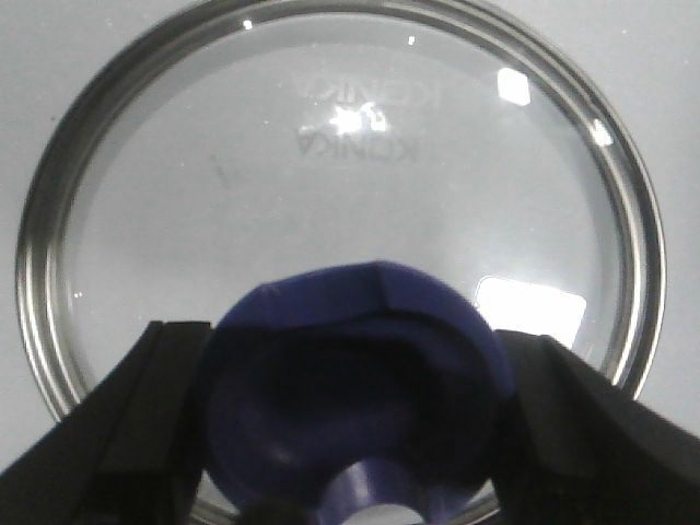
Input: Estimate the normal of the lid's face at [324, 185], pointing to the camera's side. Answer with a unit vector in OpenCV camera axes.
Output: [0.02, 0.27, -0.96]
